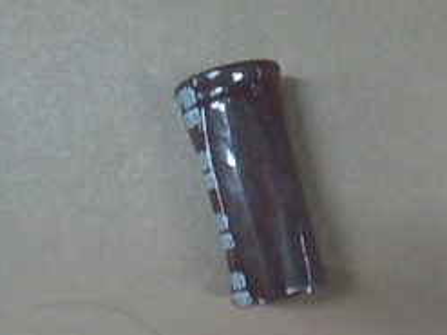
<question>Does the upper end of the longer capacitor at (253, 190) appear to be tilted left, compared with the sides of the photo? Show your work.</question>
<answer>Ends: upper (217, 67); lower (286, 300)
Result: yep</answer>
